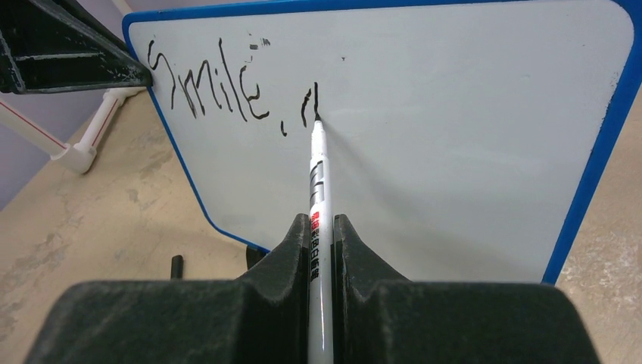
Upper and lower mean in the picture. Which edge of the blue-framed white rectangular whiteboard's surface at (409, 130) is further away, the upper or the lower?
the lower edge

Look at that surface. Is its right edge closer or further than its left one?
closer

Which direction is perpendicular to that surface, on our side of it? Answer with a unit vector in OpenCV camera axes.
[-0.49, 0.56, -0.67]

